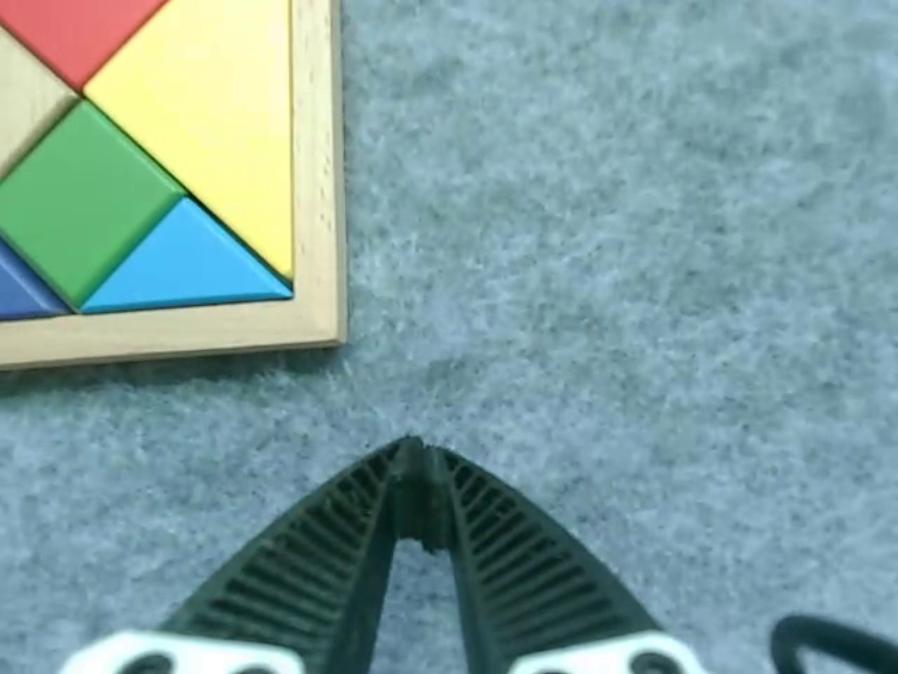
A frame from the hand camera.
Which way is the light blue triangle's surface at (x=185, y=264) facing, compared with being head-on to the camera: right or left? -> Left
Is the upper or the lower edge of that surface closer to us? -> Lower
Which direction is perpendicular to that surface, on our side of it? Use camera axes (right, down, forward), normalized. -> [-0.11, -0.09, -0.99]
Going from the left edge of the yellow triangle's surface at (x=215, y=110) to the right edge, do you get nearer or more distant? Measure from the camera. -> Nearer
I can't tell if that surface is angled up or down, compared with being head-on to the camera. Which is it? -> Up
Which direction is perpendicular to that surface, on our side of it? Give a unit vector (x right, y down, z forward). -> [-0.11, -0.14, -0.98]
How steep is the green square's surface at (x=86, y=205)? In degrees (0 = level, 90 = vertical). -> 1°
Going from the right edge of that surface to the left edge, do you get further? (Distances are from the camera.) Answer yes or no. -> Yes
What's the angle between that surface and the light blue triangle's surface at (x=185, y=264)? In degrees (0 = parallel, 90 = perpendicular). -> 2°
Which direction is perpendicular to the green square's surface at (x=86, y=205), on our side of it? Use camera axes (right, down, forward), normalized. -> [-0.12, -0.12, -0.99]
